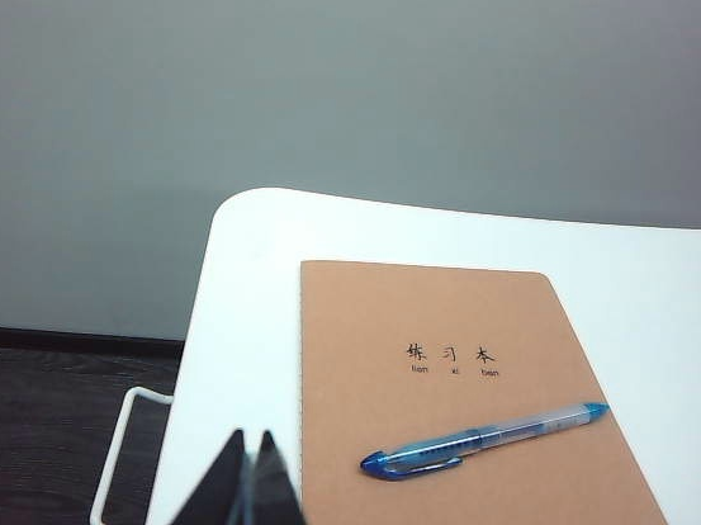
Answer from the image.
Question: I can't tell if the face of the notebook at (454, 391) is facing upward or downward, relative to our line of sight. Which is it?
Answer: Up

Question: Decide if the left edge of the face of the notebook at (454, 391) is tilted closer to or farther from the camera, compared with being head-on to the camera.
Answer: Closer

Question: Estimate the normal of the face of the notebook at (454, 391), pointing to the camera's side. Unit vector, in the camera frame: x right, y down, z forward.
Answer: (0.13, -0.75, -0.65)

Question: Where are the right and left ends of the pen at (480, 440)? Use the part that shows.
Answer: (607, 405) and (362, 473)

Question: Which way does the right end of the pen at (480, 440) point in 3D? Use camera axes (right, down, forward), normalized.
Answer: (0.92, -0.15, 0.36)

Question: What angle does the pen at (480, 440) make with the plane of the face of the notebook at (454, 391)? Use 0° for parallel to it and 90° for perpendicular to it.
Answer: 1°

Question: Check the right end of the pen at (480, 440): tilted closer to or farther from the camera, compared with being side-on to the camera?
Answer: Farther

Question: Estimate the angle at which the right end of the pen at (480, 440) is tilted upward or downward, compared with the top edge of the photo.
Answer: 15° up

